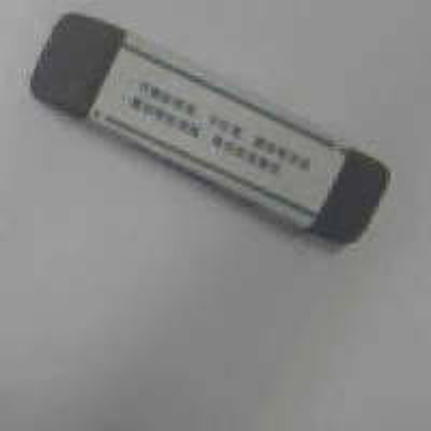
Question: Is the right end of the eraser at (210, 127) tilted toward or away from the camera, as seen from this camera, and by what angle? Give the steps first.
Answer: Ends: right (374, 214); left (49, 40)
Axis, left to right (right, down, forward): [0.86, 0.47, 0.23]
Result: away from the camera by 11 degrees

